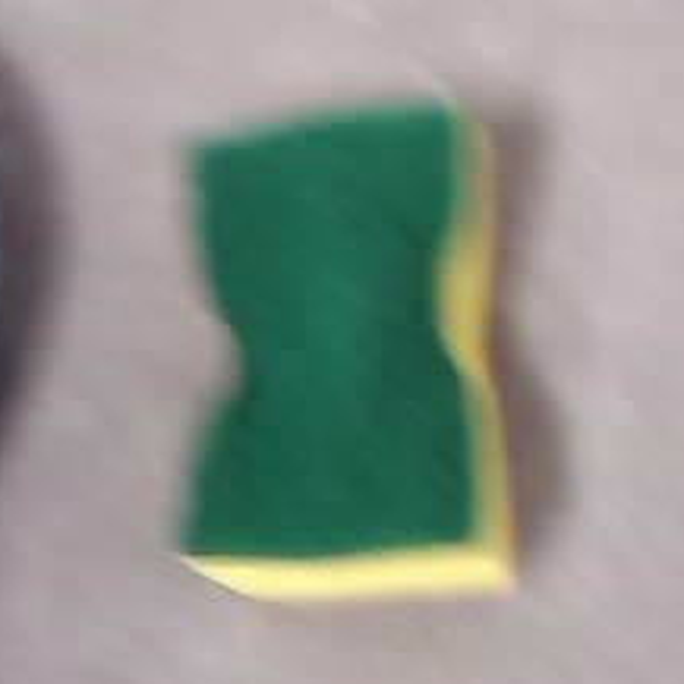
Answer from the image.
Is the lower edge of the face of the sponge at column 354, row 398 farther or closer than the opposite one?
Closer
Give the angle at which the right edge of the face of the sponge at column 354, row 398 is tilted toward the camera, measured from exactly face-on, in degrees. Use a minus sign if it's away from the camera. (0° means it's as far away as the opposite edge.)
18
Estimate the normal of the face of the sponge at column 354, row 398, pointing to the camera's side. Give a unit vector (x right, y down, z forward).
x=-0.31, y=-0.30, z=-0.90
